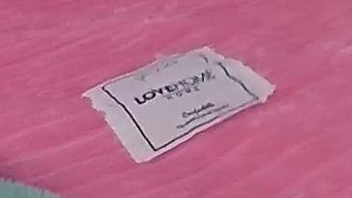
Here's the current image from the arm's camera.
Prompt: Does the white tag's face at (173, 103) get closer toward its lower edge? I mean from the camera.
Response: Yes

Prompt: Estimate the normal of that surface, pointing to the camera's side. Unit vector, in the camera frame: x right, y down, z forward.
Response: [-0.02, -0.84, -0.54]

